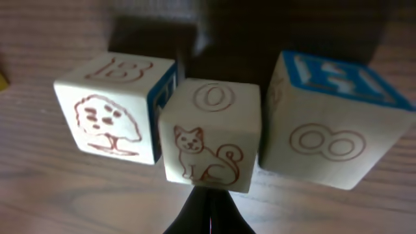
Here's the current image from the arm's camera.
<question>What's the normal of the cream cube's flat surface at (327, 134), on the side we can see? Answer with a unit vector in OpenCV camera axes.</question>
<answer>x=-0.18, y=0.54, z=-0.82</answer>
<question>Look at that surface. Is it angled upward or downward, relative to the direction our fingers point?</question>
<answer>downward</answer>
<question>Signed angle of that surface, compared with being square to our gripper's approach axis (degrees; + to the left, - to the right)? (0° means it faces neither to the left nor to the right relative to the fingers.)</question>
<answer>11</answer>
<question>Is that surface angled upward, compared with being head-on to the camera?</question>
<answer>nope</answer>
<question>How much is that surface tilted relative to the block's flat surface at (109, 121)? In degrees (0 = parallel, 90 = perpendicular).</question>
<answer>1 degree</answer>
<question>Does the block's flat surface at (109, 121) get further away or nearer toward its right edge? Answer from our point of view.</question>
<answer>nearer</answer>
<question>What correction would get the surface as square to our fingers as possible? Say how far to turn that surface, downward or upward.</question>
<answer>turn it upward by 8 degrees</answer>
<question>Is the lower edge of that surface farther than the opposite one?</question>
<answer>yep</answer>
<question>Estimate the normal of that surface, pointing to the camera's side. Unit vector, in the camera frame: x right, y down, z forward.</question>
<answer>x=-0.16, y=0.54, z=-0.83</answer>
